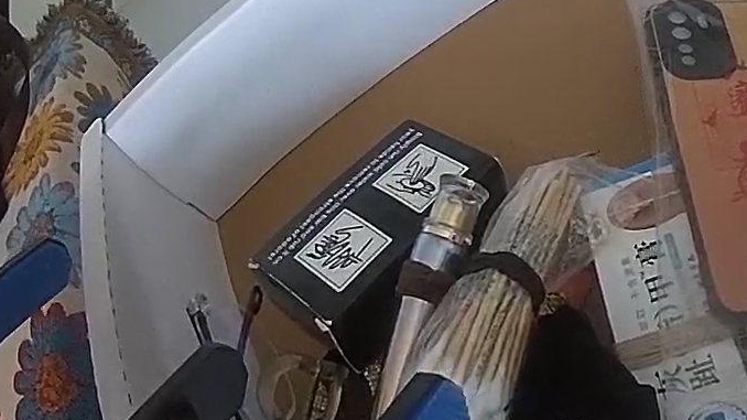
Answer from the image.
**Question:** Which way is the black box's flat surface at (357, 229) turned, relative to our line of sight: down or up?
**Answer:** up

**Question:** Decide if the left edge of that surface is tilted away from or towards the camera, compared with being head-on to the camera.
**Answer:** away from the camera

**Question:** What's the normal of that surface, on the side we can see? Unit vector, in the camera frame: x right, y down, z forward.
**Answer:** x=-0.28, y=-0.69, z=-0.66

